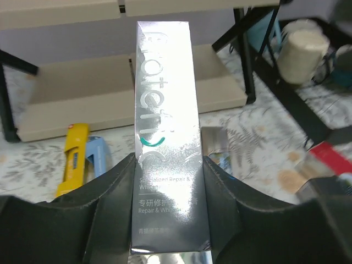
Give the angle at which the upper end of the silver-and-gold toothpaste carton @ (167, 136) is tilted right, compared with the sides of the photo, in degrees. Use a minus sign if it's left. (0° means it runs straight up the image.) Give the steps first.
Ends: upper (164, 21); lower (171, 252)
Result: -2

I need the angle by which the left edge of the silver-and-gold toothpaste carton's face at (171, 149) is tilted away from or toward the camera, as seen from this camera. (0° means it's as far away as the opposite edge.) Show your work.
Normal (right, down, forward): (0.08, -0.39, -0.92)
Result: toward the camera by 4 deg

